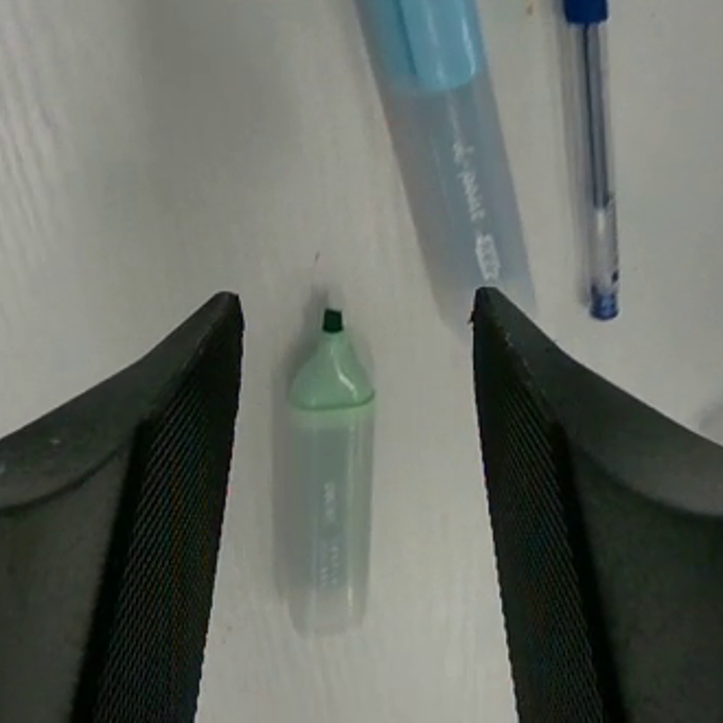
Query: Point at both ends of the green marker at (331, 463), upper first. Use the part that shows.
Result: (334, 309) and (327, 632)
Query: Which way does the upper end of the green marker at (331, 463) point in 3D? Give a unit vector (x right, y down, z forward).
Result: [0.03, -0.83, -0.55]
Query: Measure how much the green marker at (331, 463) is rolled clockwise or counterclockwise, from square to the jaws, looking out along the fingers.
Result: 2° CW
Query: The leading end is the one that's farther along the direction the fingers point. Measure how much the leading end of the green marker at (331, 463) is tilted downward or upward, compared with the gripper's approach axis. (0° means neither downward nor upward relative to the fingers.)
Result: 63° up
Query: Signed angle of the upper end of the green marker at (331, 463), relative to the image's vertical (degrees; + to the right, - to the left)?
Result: 1
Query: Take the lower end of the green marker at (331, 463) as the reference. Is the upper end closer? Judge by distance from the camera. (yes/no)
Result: yes
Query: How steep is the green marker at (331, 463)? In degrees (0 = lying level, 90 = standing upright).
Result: 2°
